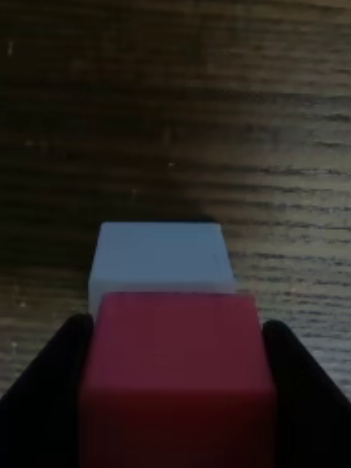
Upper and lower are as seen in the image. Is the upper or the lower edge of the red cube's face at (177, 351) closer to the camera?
the lower edge

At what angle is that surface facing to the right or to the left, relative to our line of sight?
to the right by 4 degrees

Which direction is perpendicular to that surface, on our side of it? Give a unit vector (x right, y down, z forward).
(0.04, -0.89, -0.45)

